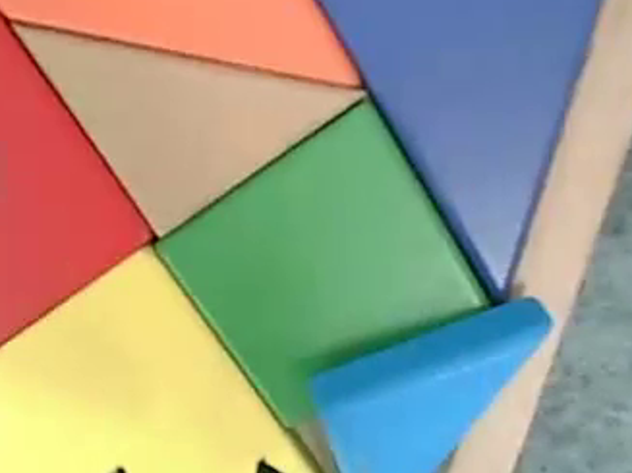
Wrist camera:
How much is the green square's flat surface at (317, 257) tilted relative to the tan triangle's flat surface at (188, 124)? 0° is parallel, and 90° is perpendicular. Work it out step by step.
Normal (right, down, forward): (0.09, 0.32, -0.94)
Other normal: (0.09, 0.27, -0.96)
Result: 3°.
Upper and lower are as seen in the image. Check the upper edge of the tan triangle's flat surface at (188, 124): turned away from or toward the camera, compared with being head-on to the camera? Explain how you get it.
Normal (right, down, forward): (0.09, 0.27, -0.96)
Result: Toward.
